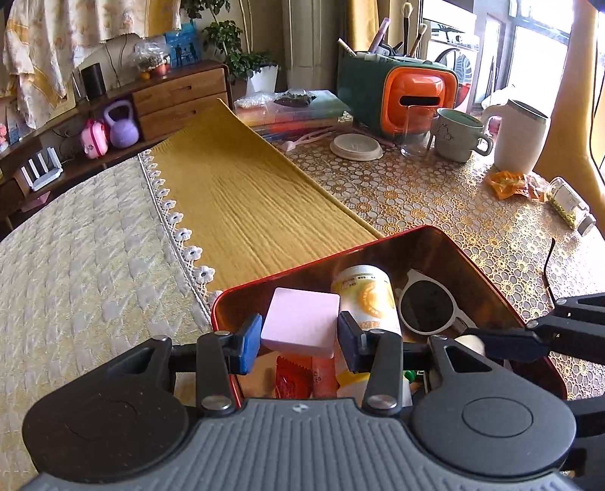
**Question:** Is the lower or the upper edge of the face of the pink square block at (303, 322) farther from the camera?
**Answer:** Upper.

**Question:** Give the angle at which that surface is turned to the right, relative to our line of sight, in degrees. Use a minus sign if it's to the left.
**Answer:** -2

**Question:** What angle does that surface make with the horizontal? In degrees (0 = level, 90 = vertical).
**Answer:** 8°.

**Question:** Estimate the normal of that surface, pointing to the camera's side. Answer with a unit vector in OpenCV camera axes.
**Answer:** x=-0.03, y=-0.79, z=-0.61

